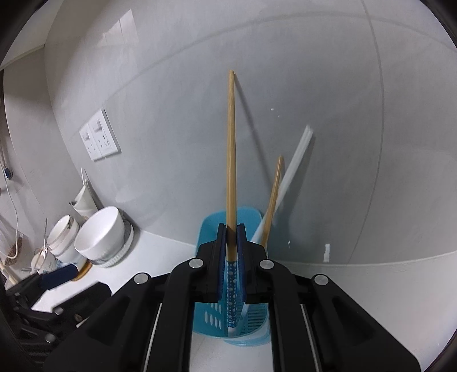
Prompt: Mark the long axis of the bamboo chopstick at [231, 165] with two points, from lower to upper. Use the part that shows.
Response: [231, 261] and [231, 69]

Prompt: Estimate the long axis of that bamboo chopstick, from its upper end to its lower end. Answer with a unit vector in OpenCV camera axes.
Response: x=0.00, y=0.99, z=-0.15

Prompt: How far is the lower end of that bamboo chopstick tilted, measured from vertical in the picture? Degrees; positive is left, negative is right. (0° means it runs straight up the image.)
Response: 0

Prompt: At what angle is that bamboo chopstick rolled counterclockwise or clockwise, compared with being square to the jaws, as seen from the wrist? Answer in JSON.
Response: {"direction": "none", "degrees": 0}

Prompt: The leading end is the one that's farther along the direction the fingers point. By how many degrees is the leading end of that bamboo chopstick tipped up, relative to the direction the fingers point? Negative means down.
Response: 67

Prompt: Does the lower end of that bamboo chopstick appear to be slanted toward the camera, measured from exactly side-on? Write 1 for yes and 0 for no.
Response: 1

